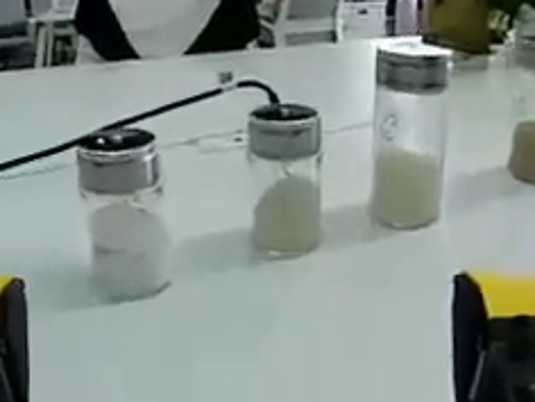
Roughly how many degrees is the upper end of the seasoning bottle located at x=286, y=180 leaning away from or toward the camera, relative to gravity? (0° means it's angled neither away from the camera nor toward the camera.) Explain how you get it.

Ends: upper x=282, y=104; lower x=289, y=255
Axis, lower to upper (right, down, forward): x=-0.06, y=-0.90, z=-0.44
Up: x=0.00, y=-0.90, z=-0.44
Result: 0 degrees

